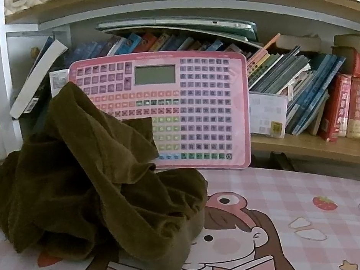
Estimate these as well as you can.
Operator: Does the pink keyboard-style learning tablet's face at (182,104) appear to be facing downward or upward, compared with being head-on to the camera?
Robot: up
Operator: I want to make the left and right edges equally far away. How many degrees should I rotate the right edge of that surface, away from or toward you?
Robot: turn it 1 deg away from me
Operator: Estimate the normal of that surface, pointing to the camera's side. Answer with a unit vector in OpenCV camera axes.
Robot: [-0.02, -0.20, -0.98]
